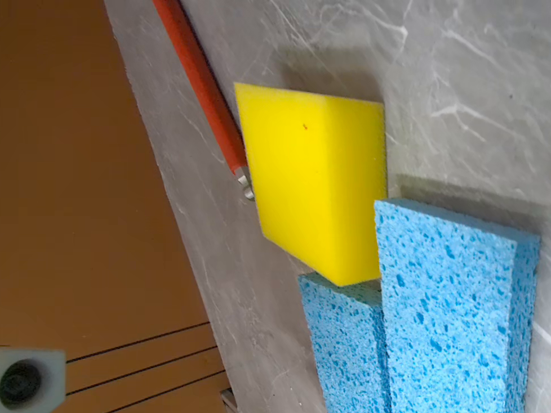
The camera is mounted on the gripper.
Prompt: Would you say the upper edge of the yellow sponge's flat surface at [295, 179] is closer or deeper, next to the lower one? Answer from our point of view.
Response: Closer.

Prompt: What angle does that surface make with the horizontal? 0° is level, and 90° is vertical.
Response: 0°.

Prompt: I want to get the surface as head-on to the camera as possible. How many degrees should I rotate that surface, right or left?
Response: Turn it right by 66°.

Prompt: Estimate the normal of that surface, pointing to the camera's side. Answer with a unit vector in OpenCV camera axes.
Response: [-0.92, 0.18, -0.35]

